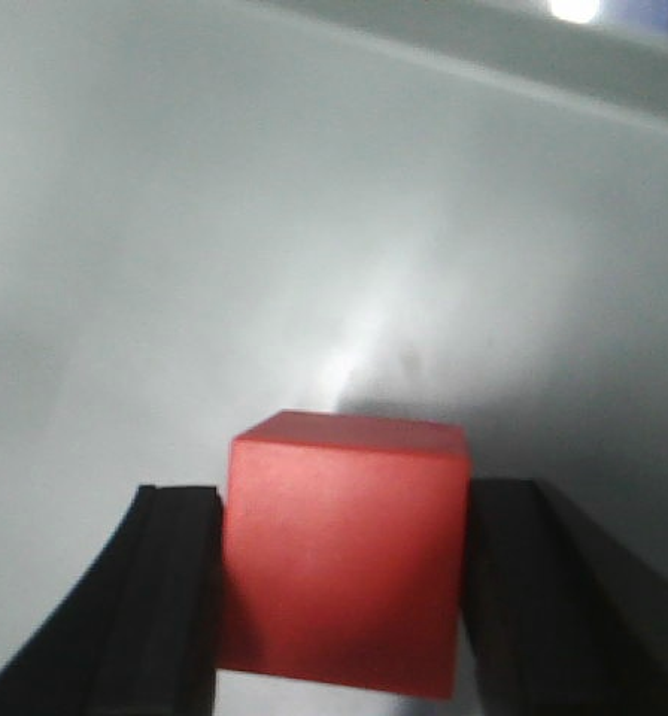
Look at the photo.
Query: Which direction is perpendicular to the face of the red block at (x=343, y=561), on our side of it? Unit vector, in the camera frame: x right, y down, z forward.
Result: (-0.12, 0.03, -0.99)
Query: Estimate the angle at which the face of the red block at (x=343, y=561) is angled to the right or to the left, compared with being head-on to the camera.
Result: To the left by 6 degrees.
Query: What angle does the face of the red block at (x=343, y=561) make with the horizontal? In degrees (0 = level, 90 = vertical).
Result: 10 degrees.
